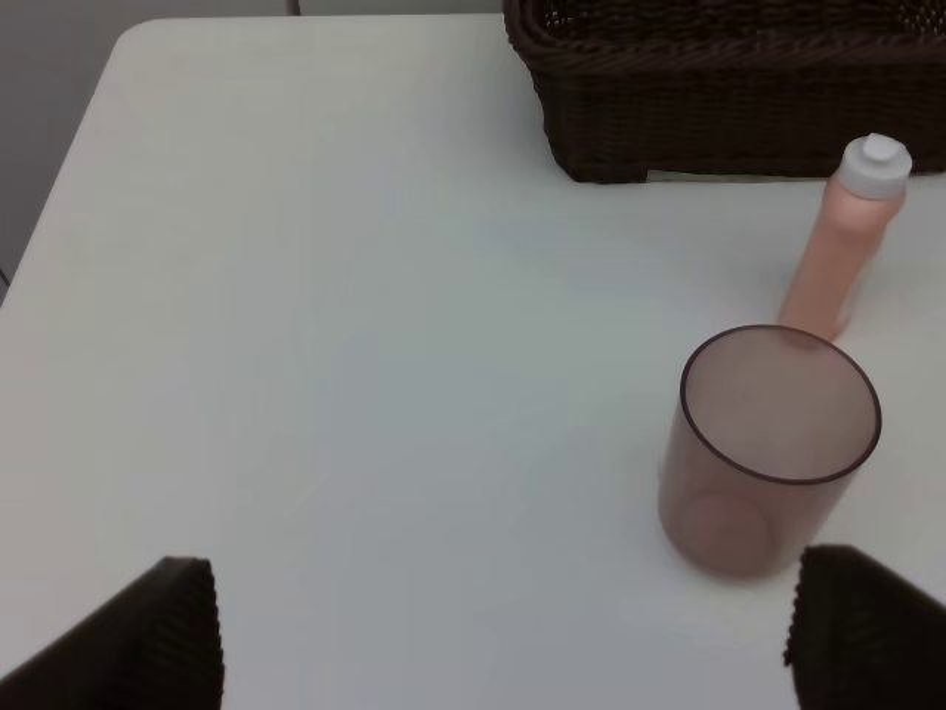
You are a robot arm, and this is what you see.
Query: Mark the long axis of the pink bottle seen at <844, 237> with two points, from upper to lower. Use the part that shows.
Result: <889, 137> and <802, 331>
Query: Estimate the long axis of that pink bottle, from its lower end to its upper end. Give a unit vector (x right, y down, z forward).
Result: [-0.01, -0.61, -0.79]
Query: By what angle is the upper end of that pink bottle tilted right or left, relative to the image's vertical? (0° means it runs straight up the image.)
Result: 24 deg right
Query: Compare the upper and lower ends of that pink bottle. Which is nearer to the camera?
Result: upper
